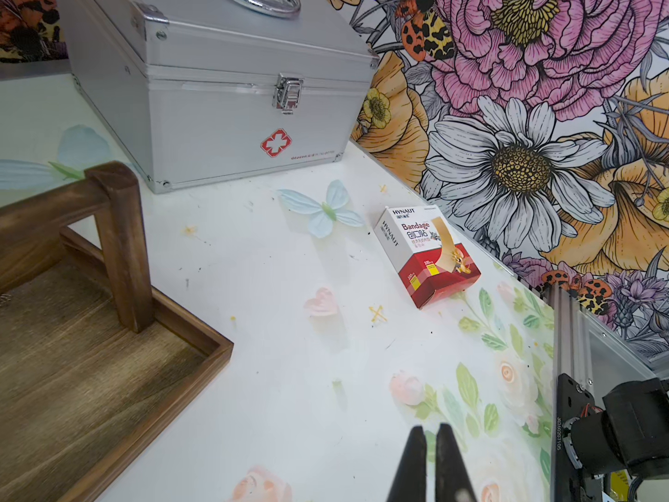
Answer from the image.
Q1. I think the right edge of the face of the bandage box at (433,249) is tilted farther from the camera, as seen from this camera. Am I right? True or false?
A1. true

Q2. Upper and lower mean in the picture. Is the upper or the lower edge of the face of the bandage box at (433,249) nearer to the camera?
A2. lower

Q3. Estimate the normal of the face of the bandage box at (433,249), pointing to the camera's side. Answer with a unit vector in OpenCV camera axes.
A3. x=0.30, y=-0.60, z=-0.74

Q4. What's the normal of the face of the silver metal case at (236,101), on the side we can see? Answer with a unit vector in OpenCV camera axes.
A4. x=0.59, y=0.72, z=-0.36

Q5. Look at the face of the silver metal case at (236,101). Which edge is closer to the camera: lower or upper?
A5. upper

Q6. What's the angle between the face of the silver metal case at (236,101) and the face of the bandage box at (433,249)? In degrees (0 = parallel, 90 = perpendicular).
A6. 90°

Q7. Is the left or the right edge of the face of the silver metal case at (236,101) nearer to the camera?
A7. left

